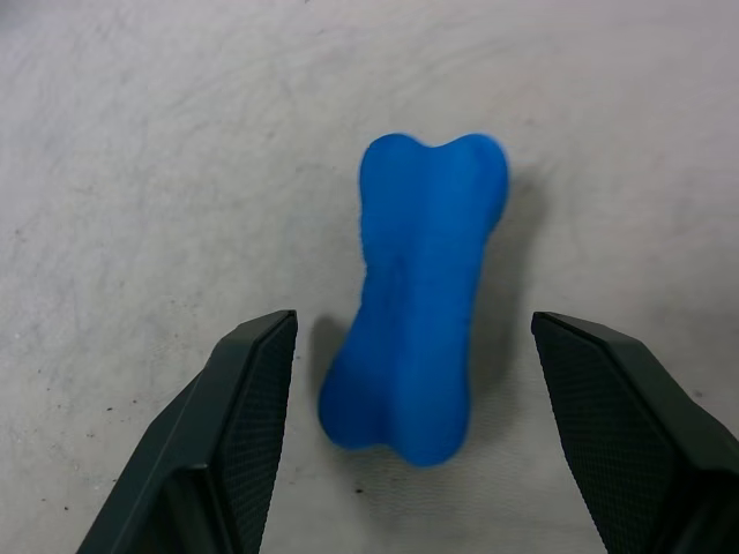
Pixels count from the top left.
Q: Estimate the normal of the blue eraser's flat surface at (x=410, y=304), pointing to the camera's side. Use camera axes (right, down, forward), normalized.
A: x=-0.44, y=-0.29, z=-0.85
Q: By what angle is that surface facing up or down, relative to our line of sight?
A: Up by 15°.
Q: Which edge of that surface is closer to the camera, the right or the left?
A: The right edge.
